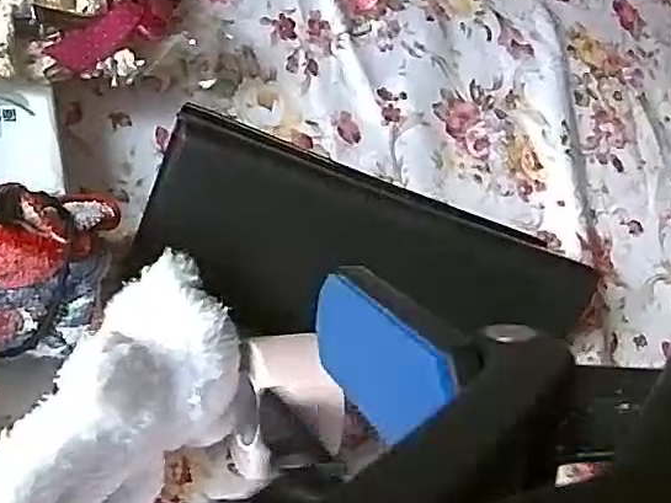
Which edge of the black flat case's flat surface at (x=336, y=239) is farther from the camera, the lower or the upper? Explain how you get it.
Normal (right, down, forward): x=0.13, y=0.40, z=-0.91
Result: lower
